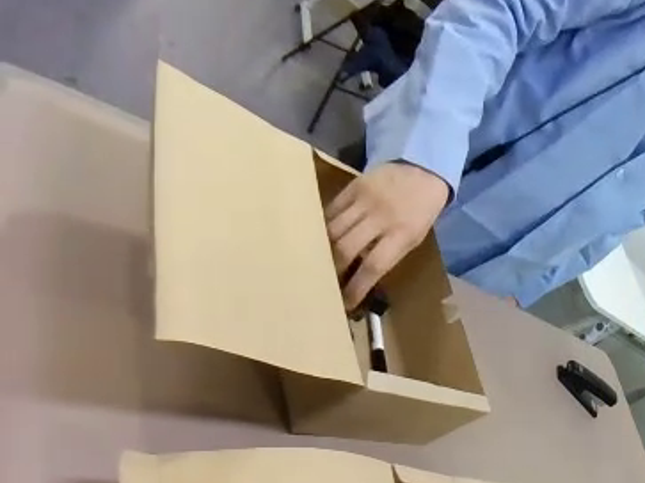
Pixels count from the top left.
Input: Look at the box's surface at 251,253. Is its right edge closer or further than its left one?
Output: further
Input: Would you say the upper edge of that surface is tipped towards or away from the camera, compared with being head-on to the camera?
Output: away from the camera
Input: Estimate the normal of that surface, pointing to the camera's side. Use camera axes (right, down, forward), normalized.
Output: (0.74, -0.49, -0.46)
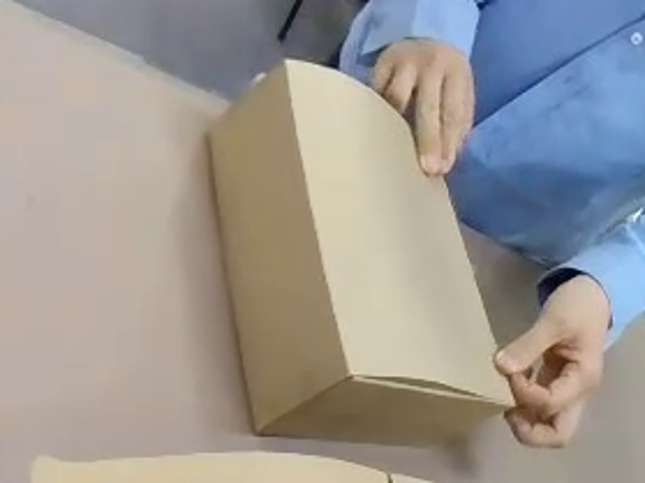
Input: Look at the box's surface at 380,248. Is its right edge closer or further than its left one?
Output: further
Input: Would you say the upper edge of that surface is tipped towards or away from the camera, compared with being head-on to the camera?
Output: away from the camera
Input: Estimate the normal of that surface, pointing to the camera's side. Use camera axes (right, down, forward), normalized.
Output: (0.68, -0.48, -0.56)
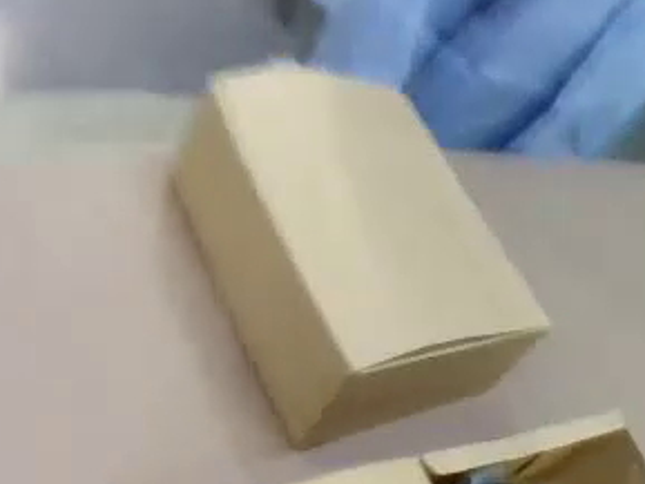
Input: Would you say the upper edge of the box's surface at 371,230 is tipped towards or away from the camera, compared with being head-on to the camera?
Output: away from the camera
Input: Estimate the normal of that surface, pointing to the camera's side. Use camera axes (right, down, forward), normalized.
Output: (0.40, -0.64, -0.66)
